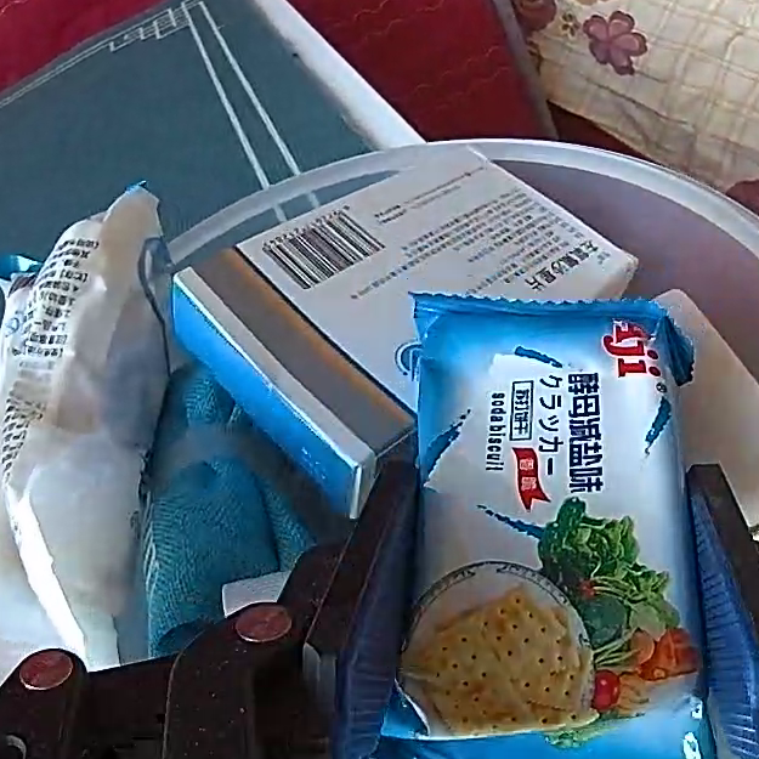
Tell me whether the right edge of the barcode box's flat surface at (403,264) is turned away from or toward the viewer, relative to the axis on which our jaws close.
Away from the viewer
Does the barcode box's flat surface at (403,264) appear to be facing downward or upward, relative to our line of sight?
Upward
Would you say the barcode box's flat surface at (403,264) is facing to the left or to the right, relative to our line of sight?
To the right
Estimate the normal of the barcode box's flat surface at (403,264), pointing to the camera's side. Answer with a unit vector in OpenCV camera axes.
[0.22, -0.38, -0.90]
